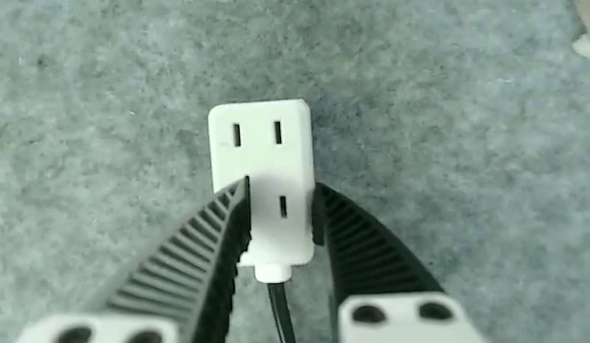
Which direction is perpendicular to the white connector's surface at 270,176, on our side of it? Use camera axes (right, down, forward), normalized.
[-0.13, 0.15, -0.98]

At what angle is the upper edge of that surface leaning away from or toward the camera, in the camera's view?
10 degrees toward

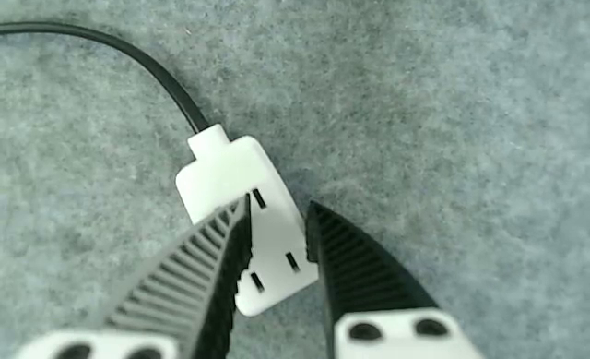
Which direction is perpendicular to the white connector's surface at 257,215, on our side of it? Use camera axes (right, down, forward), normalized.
[-0.01, 0.01, -1.00]

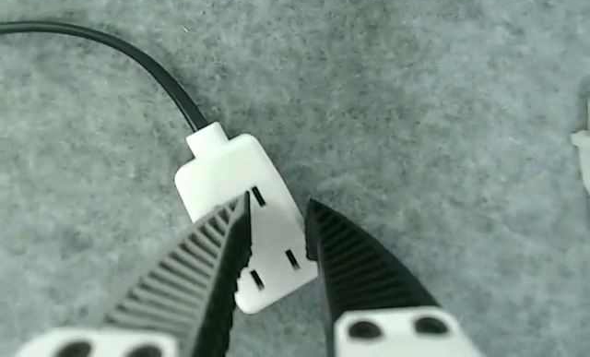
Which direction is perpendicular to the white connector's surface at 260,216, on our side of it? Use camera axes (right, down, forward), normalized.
[0.08, 0.10, -0.99]

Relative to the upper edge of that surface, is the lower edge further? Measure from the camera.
Yes

